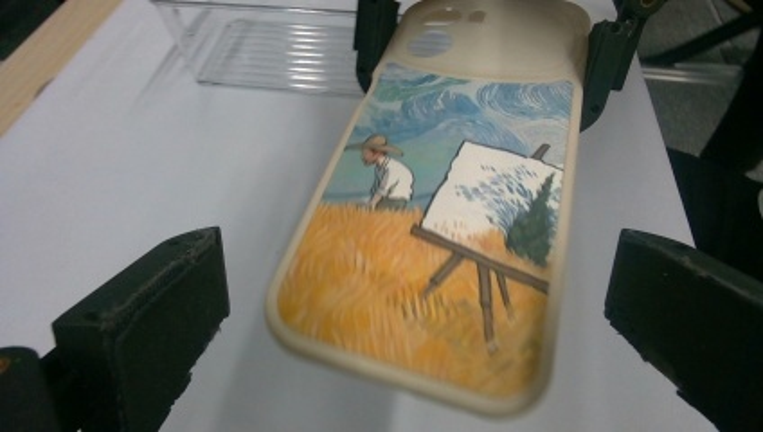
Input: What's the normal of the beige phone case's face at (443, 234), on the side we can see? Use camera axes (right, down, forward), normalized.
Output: (-0.05, -0.47, -0.88)
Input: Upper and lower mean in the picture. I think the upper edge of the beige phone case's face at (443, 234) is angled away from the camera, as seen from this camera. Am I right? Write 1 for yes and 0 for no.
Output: 1
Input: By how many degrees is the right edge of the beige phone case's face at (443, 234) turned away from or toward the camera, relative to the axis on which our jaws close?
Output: toward by 3 degrees
